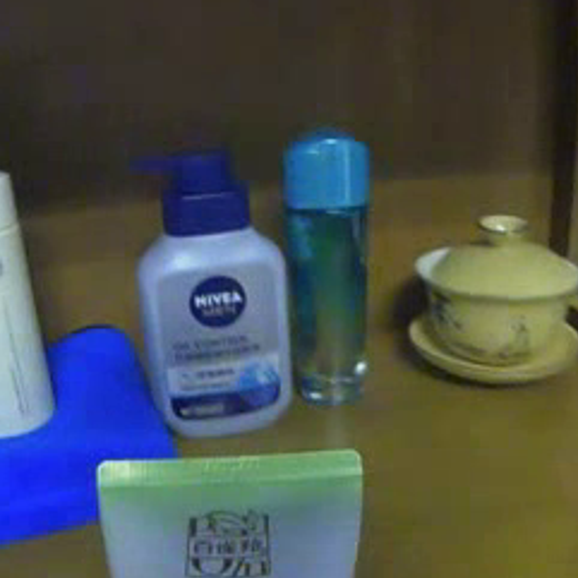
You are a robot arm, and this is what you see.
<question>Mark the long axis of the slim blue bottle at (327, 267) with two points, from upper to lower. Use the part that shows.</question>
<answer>(319, 130) and (332, 404)</answer>
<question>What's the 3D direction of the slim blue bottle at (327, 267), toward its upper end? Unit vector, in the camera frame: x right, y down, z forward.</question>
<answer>[-0.06, -0.91, -0.40]</answer>
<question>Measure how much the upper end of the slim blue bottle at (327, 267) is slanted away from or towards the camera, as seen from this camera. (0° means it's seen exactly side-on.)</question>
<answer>23° towards</answer>
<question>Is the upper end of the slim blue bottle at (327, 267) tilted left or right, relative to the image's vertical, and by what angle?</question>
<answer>3° left</answer>
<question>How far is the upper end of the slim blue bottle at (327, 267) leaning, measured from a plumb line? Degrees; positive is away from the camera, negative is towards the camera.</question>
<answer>-2</answer>
